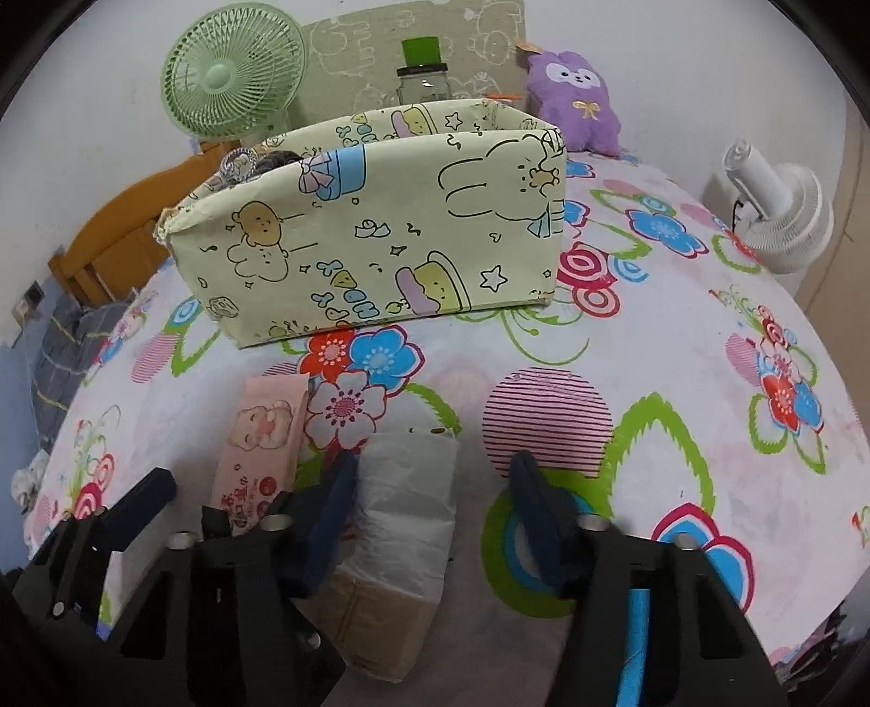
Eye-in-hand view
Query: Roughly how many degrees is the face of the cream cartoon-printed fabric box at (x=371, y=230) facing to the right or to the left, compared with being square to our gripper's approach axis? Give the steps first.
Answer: Normal (right, down, forward): x=0.09, y=0.76, z=-0.64
Fingers: x=-0.01, y=-0.20, z=0.98
Result: 6° right
